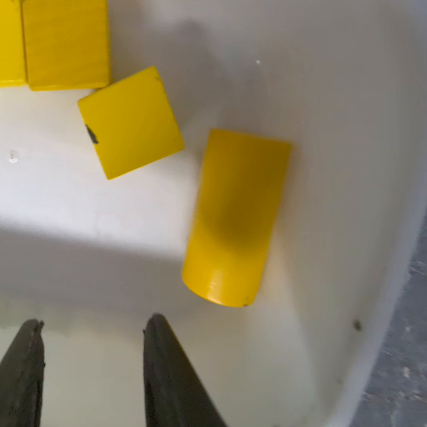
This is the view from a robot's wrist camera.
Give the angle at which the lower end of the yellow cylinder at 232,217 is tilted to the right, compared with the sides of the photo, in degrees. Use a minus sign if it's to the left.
-8
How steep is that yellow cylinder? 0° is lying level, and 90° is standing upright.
4°.
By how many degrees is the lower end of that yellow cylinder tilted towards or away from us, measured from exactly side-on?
12° away.
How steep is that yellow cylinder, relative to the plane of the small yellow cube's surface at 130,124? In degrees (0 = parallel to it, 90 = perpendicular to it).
6°.
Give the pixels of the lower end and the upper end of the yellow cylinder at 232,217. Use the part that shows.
219,304 and 244,133
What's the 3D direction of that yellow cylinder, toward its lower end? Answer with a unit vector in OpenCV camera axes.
(-0.16, 0.97, 0.20)
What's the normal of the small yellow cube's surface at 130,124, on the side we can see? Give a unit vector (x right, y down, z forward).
(0.32, 0.34, -0.88)
